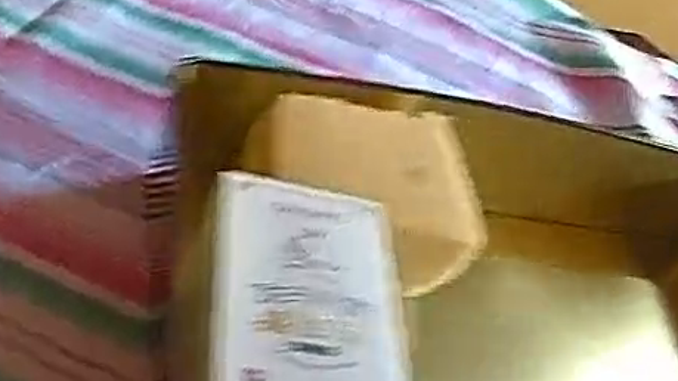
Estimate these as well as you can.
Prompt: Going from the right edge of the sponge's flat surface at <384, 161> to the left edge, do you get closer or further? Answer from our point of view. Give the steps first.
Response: Normal (right, down, forward): x=0.46, y=-0.50, z=-0.73
Result: Closer.

